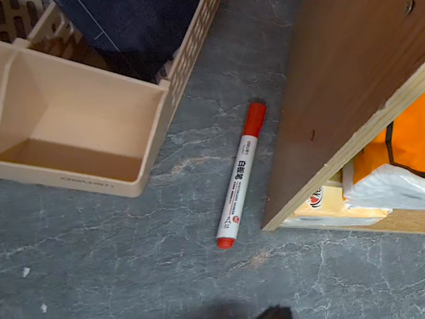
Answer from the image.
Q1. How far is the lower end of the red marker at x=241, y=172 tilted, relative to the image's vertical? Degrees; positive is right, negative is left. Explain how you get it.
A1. Ends: lower x=222, y=249; upper x=258, y=101
Result: -14

